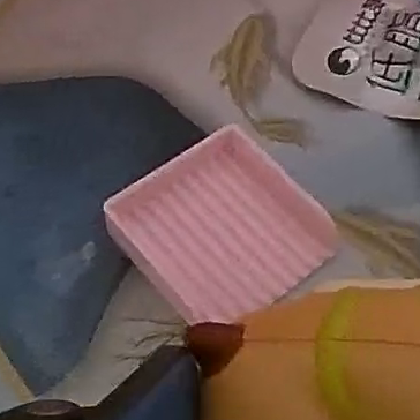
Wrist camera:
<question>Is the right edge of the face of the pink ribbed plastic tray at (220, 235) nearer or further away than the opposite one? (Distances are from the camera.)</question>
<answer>Further away.</answer>
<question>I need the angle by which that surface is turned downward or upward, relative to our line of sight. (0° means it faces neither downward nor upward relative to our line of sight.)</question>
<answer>Up by 28 degrees.</answer>
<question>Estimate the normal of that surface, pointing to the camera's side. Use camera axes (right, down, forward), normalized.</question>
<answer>[0.17, -0.49, -0.85]</answer>
